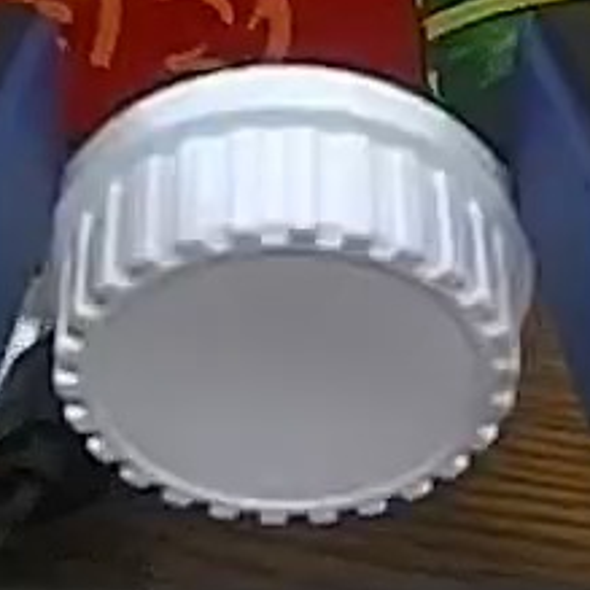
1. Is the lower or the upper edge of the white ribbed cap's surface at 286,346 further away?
the lower edge
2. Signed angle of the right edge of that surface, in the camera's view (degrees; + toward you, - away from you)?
2
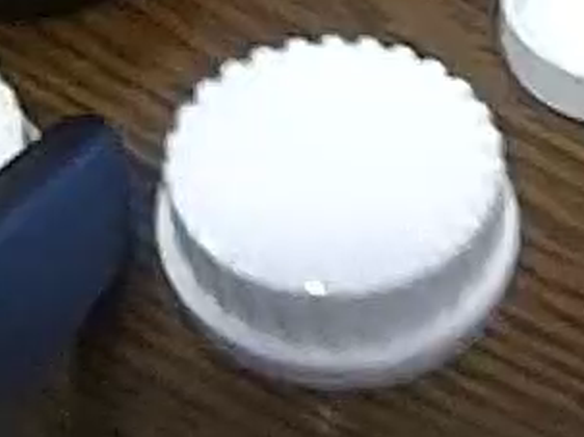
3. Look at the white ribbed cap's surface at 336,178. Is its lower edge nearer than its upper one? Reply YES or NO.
YES
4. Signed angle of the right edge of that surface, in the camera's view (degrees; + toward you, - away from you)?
-1
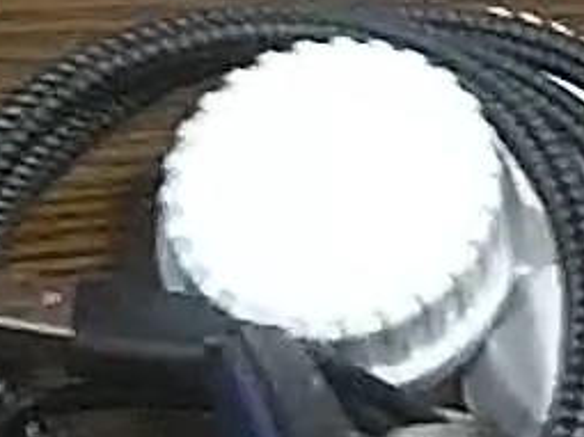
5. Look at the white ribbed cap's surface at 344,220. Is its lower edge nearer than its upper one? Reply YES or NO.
YES
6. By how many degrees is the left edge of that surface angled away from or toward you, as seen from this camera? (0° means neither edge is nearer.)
3 degrees toward me
